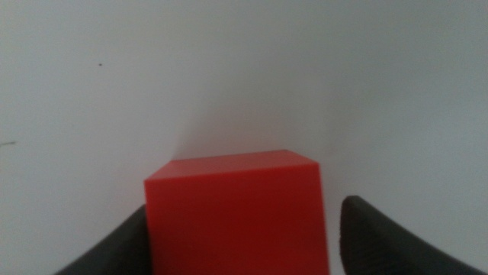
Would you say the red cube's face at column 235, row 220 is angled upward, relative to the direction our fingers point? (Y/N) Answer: Y
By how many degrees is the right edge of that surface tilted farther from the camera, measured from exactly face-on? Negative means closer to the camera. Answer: 3
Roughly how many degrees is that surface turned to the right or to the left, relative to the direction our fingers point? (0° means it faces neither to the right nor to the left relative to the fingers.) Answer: 5° right.
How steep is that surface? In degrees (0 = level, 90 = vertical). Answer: 4°.
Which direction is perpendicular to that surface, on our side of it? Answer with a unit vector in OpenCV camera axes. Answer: x=0.08, y=0.05, z=-1.00
